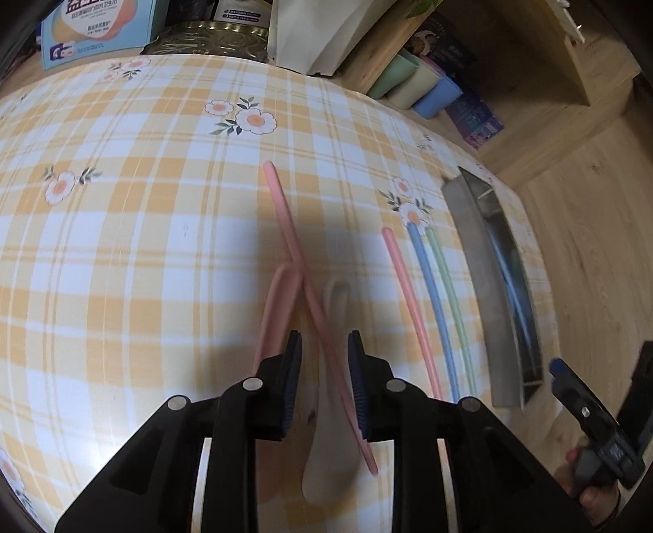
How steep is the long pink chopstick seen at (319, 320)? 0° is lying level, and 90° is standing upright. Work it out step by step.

Ends: upper (268, 161); lower (374, 475)
Axis, lower to upper (right, down, forward): (-0.32, -0.92, 0.23)
Up: (0.43, -0.35, -0.83)
Result: 0°

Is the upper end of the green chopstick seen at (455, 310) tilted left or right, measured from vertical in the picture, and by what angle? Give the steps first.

Ends: upper (427, 225); lower (473, 396)
Result: 15° left

